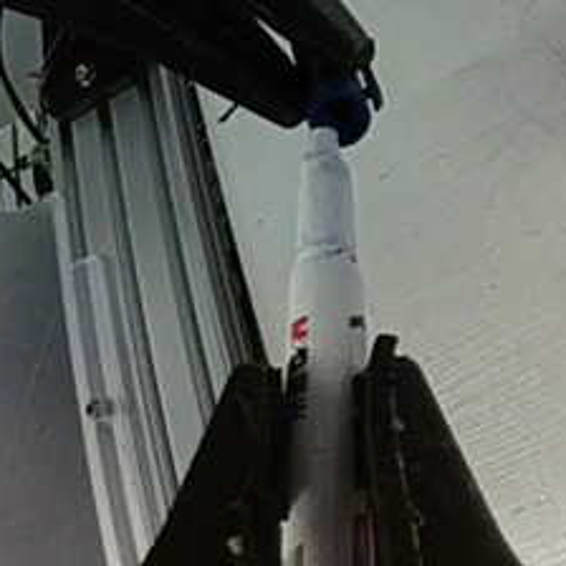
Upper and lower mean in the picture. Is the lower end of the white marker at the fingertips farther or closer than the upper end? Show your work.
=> Ends: lower (324, 565); upper (327, 130)
Axis, upper to lower (right, down, forward): (-0.05, 0.69, -0.72)
Result: Closer.
